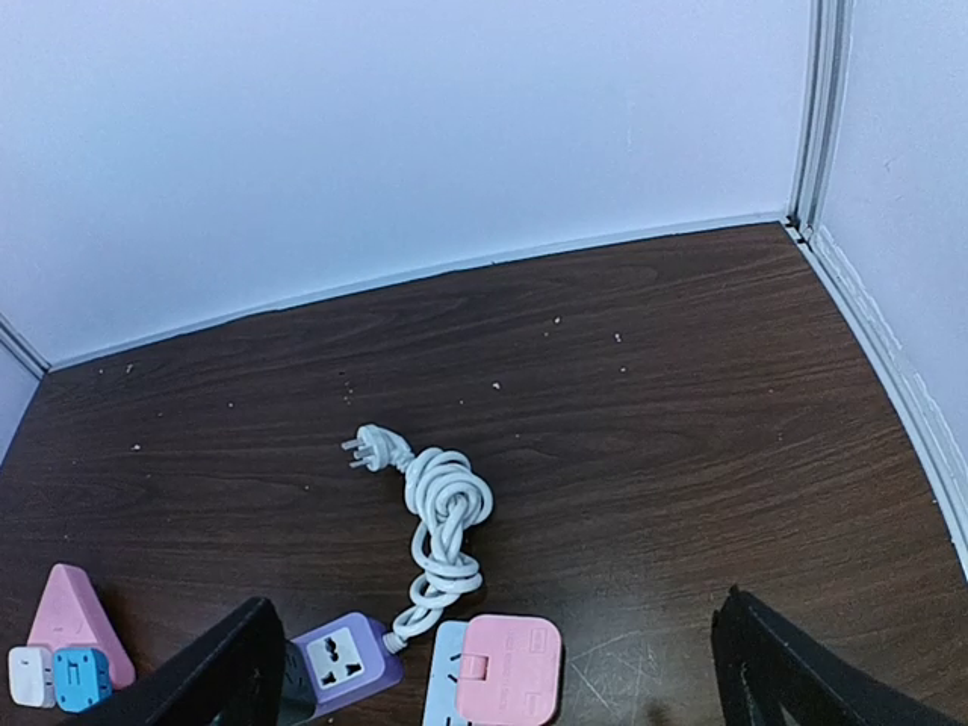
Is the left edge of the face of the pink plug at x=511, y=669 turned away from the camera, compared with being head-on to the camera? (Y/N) Y
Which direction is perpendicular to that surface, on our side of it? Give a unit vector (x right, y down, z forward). [-0.24, -0.64, -0.73]
